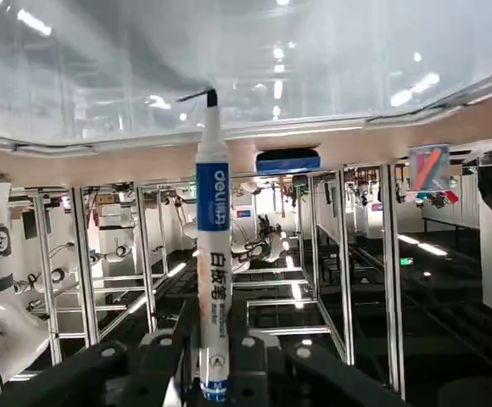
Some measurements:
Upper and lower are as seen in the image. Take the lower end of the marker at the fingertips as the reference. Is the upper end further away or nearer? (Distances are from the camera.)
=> nearer
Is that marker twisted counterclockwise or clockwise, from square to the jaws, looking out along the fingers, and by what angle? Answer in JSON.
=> {"direction": "none", "degrees": 0}
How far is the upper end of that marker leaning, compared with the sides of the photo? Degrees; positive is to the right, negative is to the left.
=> -1
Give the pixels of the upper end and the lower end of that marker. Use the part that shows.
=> (212, 89) and (215, 401)
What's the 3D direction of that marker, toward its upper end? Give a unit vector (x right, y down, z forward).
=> (0.00, -0.99, -0.10)
